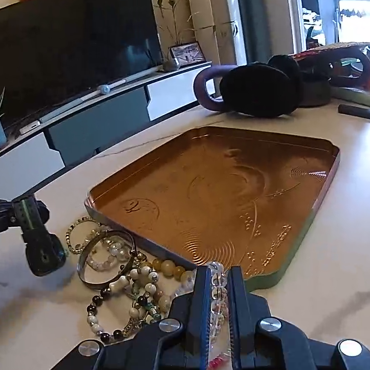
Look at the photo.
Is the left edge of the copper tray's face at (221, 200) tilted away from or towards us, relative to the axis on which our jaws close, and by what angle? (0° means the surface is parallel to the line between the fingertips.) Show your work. Normal (right, down, forward): x=-0.21, y=-0.84, z=-0.51
Line between the fingertips: x=0.99, y=0.00, z=-0.12
Result: Away by 8°
